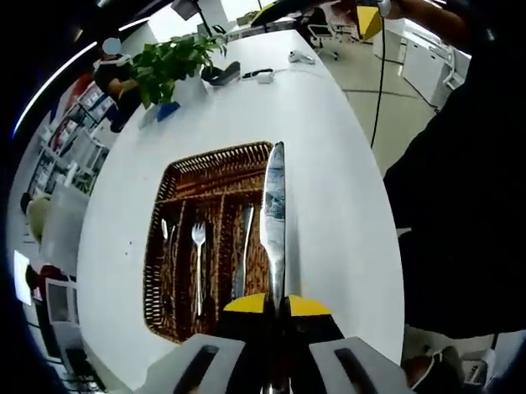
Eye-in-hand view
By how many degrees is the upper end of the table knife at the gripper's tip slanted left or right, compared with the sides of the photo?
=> 1 degree left
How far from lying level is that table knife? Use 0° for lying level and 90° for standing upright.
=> 0 degrees
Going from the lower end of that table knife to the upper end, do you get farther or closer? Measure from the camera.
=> farther
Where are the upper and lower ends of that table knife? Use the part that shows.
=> (274, 142) and (276, 317)
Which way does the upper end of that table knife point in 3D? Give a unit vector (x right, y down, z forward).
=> [0.02, -0.89, 0.45]
